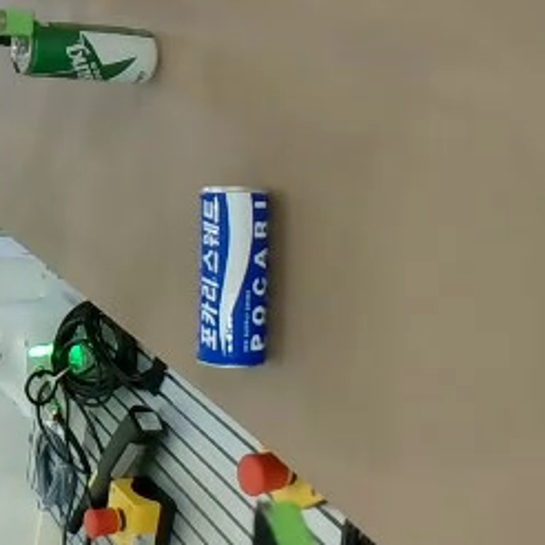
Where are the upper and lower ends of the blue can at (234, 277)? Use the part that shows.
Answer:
(235, 187) and (232, 366)
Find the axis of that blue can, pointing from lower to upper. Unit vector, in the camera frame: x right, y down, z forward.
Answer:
(0.02, -1.00, -0.05)
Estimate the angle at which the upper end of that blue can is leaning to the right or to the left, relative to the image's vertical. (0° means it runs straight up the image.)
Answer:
to the right by 1 degree
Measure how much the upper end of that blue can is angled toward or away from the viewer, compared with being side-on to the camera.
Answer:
toward the viewer by 3 degrees
